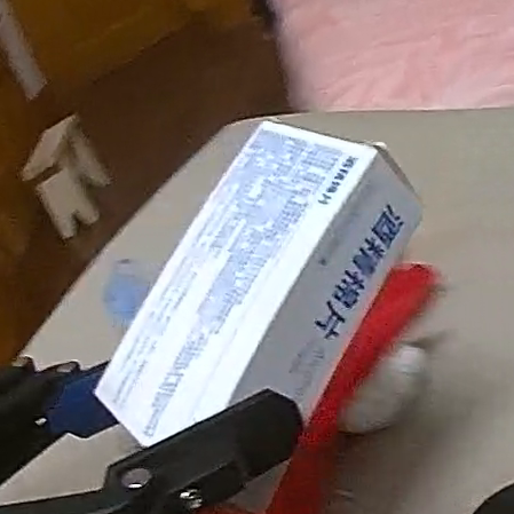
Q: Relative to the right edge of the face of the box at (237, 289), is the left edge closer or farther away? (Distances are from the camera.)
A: farther away
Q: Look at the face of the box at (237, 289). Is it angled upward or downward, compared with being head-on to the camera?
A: up
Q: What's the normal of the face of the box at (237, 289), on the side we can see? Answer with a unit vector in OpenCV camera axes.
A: x=-0.60, y=-0.49, z=-0.63
